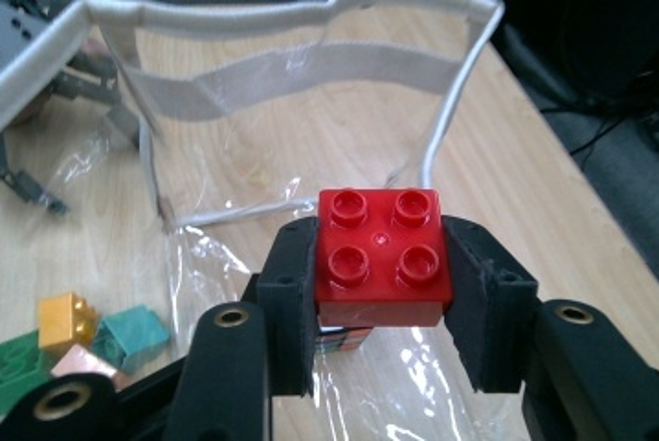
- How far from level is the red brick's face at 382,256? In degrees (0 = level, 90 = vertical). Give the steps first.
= Normal (right, down, forward): x=-0.04, y=-0.58, z=-0.81
Up: x=0.13, y=-0.50, z=-0.86
Result: 11 deg
